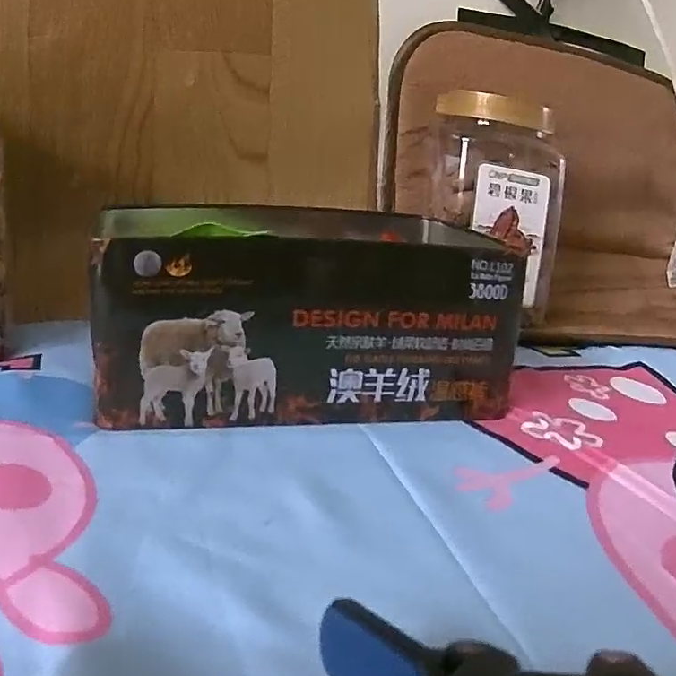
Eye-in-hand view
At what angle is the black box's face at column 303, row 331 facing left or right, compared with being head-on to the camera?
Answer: 16° right
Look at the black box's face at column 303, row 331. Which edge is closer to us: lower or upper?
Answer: upper
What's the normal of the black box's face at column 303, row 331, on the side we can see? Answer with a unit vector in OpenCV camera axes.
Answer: x=0.31, y=0.29, z=-0.91
